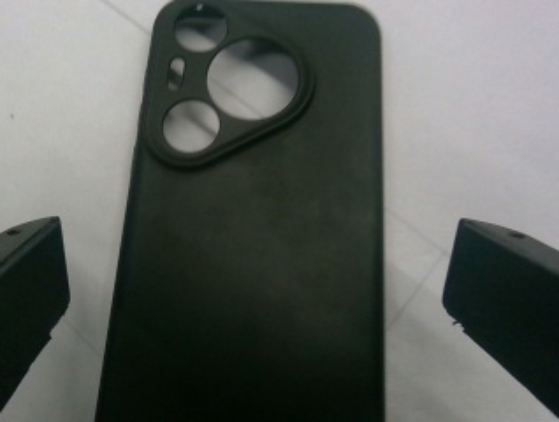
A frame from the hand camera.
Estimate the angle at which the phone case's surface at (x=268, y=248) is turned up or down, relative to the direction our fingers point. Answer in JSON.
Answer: {"direction": "up", "degrees": 29}
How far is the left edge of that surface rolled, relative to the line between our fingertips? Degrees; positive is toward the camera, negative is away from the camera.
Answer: -3
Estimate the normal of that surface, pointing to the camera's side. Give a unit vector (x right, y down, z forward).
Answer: [0.11, -0.20, -0.97]
